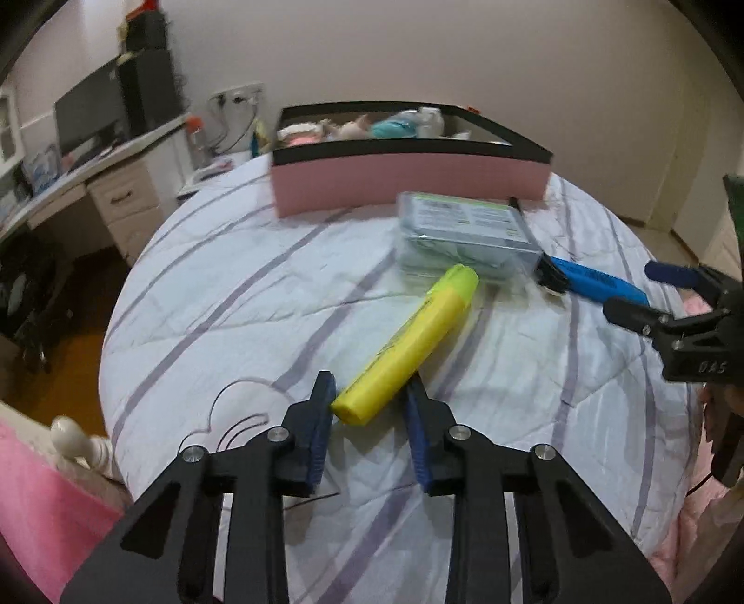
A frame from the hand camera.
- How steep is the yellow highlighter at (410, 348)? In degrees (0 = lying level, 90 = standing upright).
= 2°
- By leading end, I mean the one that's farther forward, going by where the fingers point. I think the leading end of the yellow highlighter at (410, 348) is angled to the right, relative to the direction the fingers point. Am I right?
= yes
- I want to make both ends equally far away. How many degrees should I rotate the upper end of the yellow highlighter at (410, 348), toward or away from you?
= turn it toward me by 35°
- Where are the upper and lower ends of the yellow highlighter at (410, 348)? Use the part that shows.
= (473, 269) and (343, 423)
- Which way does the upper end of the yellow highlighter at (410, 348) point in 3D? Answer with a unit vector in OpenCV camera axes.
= [0.62, -0.58, 0.52]
